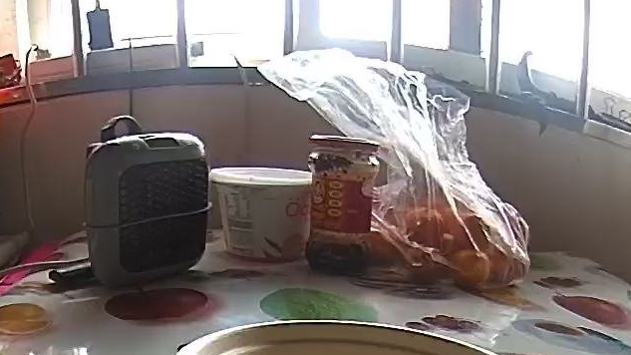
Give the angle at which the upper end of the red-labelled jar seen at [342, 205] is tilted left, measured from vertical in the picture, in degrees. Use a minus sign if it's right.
-4
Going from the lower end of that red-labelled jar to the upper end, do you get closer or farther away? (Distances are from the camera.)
closer
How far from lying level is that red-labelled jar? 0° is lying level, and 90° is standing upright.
89 degrees
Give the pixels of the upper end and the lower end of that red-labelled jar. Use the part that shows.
[345, 136] and [336, 274]
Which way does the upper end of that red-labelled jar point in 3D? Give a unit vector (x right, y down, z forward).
[0.06, -0.99, -0.11]
